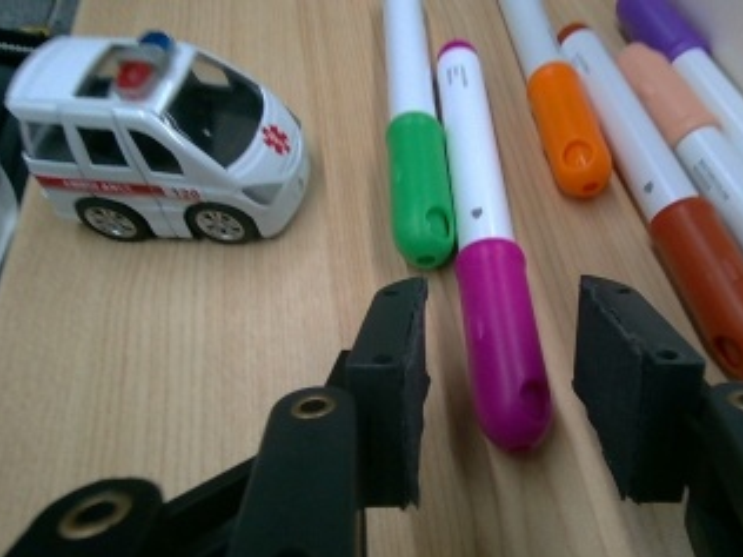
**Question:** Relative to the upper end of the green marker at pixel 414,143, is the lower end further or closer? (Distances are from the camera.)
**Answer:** closer

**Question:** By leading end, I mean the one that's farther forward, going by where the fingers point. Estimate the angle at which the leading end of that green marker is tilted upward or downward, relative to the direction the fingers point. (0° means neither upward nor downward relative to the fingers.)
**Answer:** upward by 40 deg

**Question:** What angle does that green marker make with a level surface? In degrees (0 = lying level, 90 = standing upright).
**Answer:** 1 deg

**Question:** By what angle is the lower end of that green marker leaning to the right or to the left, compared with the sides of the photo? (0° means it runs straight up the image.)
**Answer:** to the right by 4 deg

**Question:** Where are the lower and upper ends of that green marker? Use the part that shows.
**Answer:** 424,269 and 403,0

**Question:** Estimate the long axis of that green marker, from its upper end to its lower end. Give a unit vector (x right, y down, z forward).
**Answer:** x=0.01, y=0.84, z=-0.55

